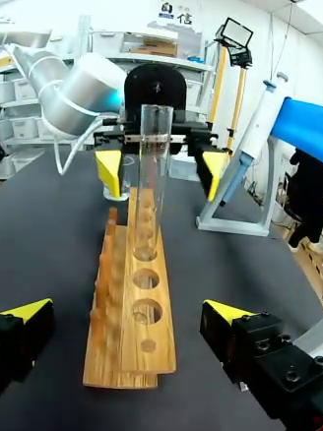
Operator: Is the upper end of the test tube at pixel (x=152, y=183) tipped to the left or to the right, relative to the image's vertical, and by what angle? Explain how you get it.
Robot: Ends: upper (x=158, y=105); lower (x=144, y=261)
Result: 5 degrees right
